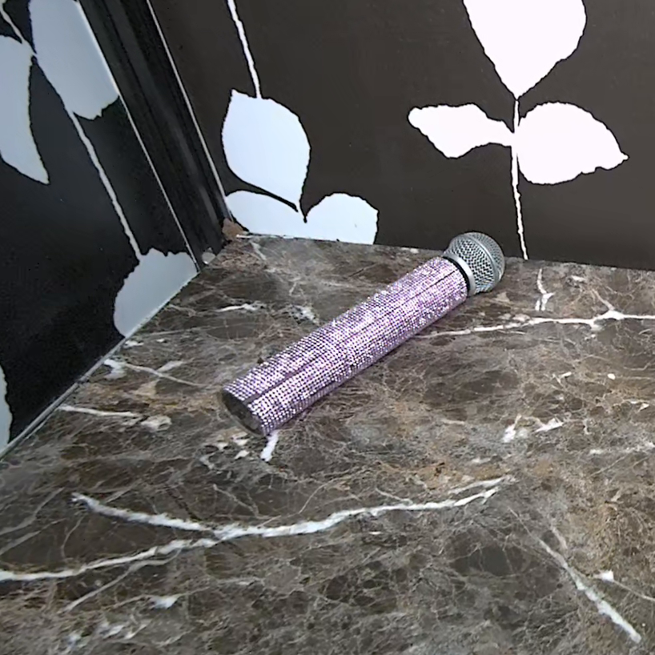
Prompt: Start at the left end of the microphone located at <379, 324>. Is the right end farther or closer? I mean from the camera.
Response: farther

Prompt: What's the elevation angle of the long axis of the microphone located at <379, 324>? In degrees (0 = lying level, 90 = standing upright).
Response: 3°

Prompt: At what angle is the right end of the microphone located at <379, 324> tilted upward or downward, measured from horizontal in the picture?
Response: 34° up

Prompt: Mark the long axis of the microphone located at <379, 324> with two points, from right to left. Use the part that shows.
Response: <497, 245> and <237, 418>

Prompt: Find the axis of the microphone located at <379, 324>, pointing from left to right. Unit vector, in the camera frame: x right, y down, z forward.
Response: x=0.74, y=-0.53, z=0.41

